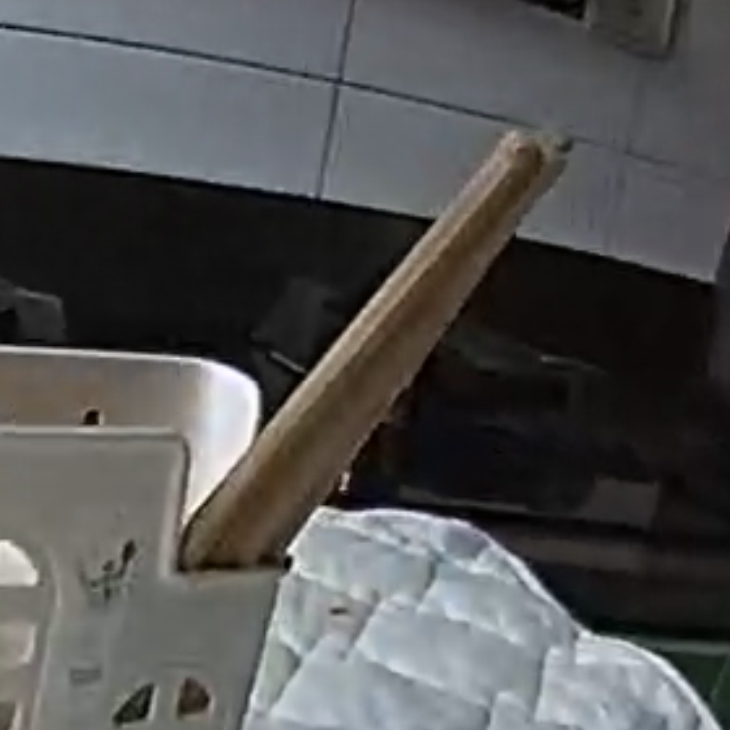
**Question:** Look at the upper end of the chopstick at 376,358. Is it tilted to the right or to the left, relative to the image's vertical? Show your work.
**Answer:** Ends: upper 546,134; lower 203,582
Result: to the right

